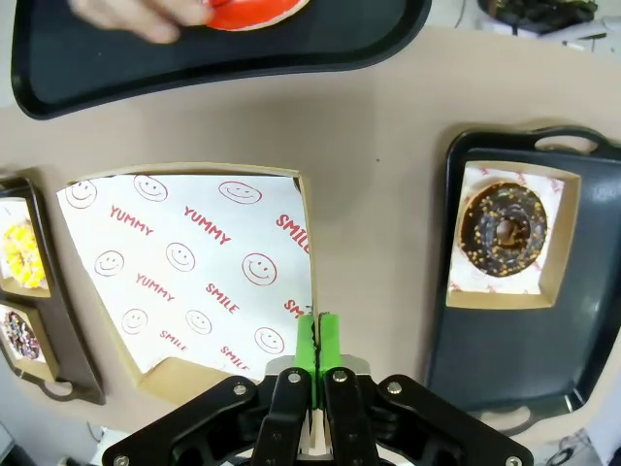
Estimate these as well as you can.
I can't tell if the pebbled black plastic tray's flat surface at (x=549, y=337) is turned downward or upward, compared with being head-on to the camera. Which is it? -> down
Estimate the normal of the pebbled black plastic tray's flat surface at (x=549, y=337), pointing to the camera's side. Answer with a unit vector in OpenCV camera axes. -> (-0.09, 0.32, -0.94)
